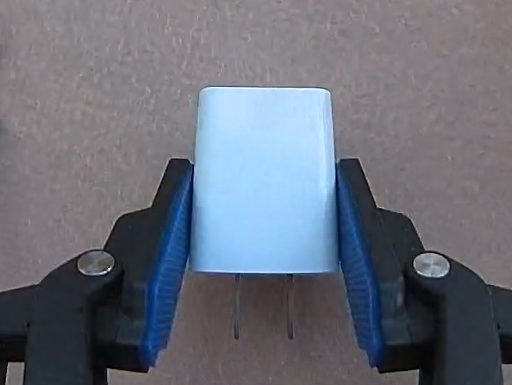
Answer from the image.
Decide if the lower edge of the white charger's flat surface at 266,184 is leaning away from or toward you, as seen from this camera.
Toward me.

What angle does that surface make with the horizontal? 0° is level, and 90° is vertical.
10 deg.

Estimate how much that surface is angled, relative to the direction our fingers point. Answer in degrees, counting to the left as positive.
-3

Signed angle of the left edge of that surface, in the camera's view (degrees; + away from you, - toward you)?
-3

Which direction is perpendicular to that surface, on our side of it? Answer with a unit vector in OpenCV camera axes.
(0.03, -0.19, -0.98)

